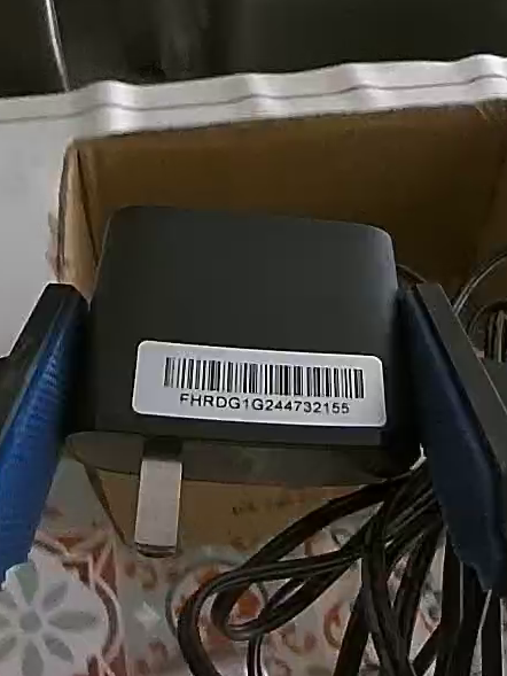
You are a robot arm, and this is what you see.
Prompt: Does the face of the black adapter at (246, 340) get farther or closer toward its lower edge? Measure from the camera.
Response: closer

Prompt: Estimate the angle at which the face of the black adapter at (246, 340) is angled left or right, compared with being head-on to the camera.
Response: right by 5 deg

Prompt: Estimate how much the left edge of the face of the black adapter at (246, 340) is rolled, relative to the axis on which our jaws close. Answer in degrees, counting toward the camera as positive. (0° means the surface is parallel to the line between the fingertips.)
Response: 3

